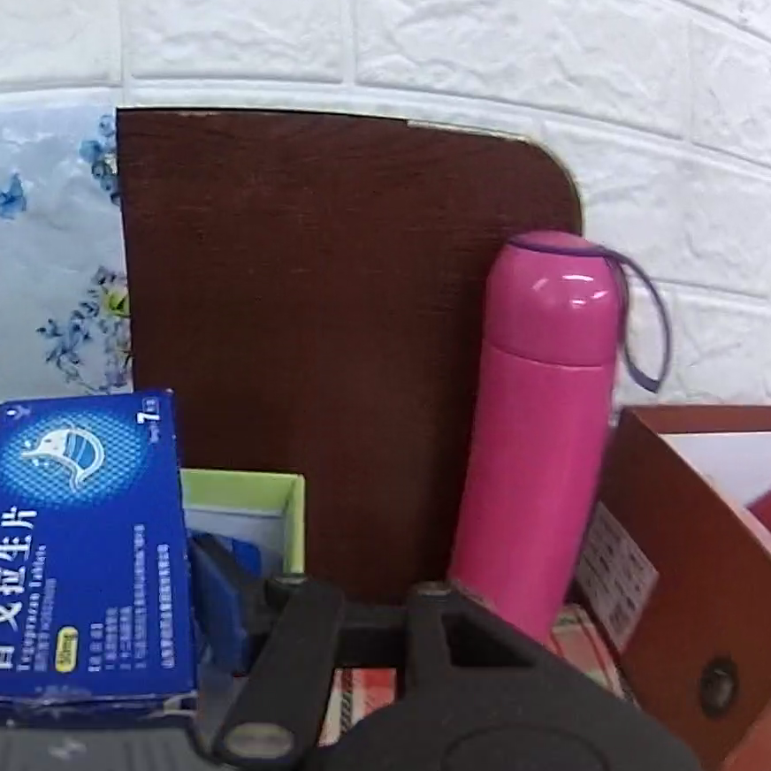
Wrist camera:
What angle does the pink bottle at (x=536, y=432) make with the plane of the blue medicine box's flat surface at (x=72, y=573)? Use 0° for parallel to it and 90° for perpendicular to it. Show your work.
Ends: lower (x=491, y=628); upper (x=553, y=231)
Axis, upper to lower (right, down, forward): x=-0.06, y=0.95, z=0.31
Other normal: x=0.17, y=-0.80, z=-0.58
Result: 71 deg
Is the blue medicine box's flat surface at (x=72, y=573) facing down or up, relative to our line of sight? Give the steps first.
Normal (right, down, forward): x=0.17, y=-0.80, z=-0.58
Result: up
